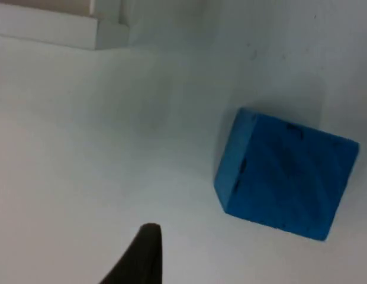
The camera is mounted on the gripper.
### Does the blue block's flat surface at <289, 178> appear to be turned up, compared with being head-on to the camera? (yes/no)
No

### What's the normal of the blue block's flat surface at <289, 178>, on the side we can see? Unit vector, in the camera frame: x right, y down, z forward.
x=0.01, y=0.11, z=-0.99

